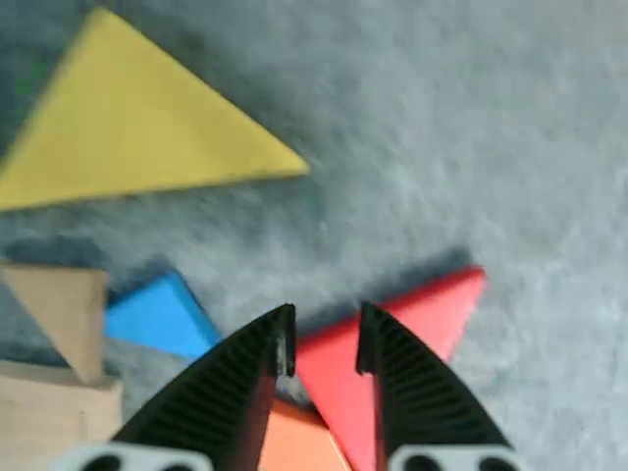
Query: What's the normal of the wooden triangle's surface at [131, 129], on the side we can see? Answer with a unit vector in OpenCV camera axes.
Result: [-0.04, 0.26, -0.97]
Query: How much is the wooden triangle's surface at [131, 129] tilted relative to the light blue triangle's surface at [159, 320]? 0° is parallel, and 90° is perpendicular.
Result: 1 deg
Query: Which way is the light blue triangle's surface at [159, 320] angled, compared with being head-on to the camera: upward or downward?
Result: Down
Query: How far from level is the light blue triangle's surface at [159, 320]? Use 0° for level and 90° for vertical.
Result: 2 deg
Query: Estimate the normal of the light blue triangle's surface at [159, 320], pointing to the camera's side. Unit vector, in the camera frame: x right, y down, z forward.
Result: [-0.06, 0.25, -0.97]
